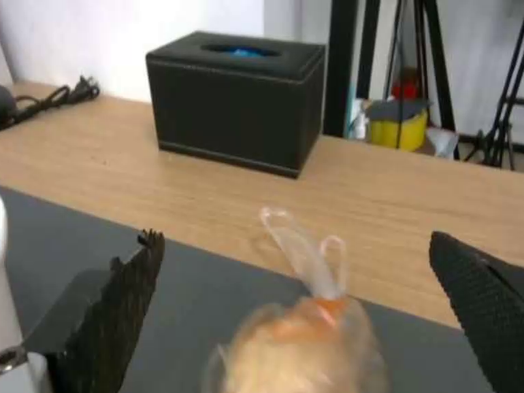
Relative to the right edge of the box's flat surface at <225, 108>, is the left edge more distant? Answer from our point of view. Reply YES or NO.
YES
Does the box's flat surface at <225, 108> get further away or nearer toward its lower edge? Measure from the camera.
further away
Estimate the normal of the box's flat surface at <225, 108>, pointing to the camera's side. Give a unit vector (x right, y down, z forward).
(-0.33, 0.42, -0.85)
